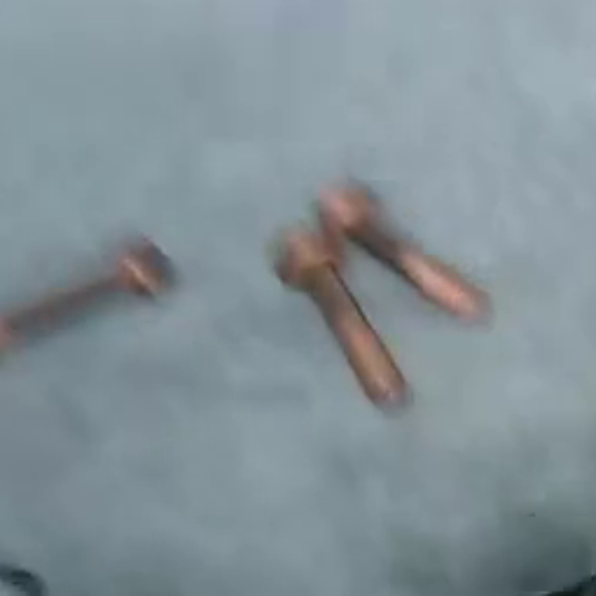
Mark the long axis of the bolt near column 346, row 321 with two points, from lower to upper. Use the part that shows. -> column 399, row 405 and column 291, row 233
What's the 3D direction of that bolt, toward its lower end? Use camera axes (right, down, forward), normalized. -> x=0.28, y=0.53, z=-0.80
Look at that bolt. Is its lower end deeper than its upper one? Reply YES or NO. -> NO
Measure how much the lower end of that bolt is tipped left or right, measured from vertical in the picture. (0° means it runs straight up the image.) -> right by 32 deg
